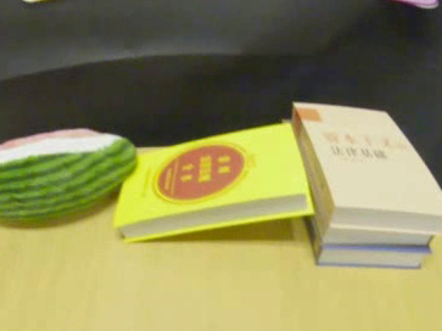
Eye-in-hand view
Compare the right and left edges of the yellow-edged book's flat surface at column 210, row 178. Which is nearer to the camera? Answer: Right.
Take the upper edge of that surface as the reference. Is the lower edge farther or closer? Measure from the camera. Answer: Closer.
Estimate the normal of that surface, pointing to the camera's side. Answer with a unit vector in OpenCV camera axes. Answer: (-0.30, -0.74, -0.60)
